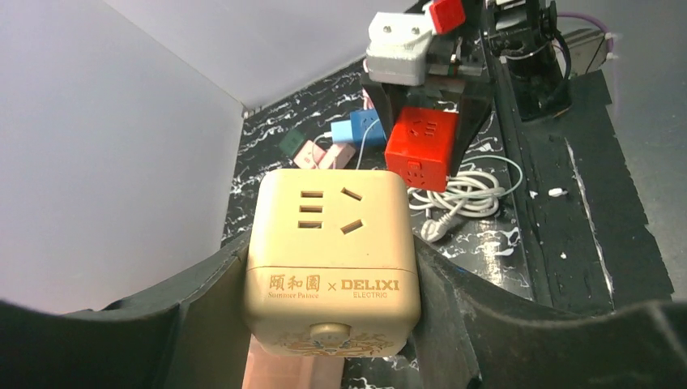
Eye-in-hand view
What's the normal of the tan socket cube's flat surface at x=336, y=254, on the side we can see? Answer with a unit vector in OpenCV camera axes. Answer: [0.01, -0.62, -0.78]
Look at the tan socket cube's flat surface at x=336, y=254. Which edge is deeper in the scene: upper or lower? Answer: upper
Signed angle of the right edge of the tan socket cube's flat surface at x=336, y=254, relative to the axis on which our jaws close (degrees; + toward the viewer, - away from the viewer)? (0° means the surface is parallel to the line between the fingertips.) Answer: 0
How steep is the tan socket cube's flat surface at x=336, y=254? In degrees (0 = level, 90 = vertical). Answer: 37 degrees
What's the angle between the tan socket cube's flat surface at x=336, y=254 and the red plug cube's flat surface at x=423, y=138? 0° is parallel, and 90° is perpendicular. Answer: 17 degrees
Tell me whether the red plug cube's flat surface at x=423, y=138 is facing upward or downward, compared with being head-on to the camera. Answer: up
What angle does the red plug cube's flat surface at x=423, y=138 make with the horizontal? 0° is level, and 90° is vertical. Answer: 23 degrees
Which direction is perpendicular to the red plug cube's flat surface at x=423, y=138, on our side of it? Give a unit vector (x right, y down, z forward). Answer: [-0.20, -0.44, -0.87]
